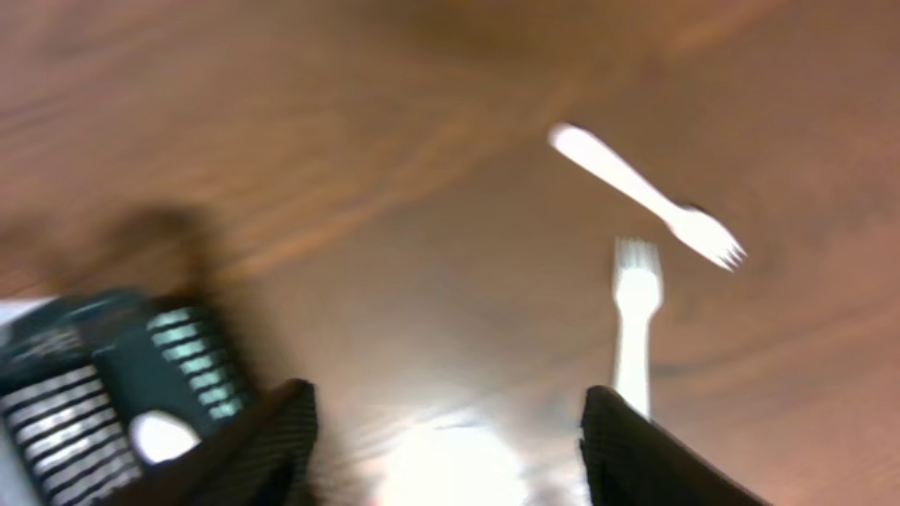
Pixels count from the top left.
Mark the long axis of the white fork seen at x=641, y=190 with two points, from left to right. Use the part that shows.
x=553, y=126 and x=739, y=262
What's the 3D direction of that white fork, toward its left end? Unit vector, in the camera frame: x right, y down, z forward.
[-0.80, -0.59, 0.02]
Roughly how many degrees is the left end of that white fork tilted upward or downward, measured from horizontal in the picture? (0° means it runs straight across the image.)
upward by 36 deg
